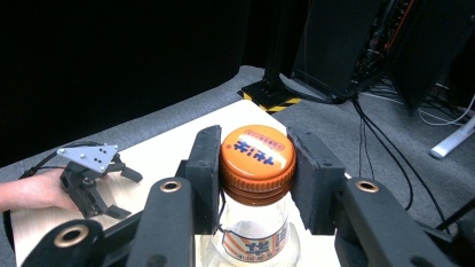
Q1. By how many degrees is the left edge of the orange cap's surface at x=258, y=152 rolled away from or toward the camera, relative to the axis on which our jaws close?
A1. 0°

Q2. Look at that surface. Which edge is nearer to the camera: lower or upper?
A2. lower

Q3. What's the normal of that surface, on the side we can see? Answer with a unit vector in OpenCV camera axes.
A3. [0.02, -0.72, -0.70]

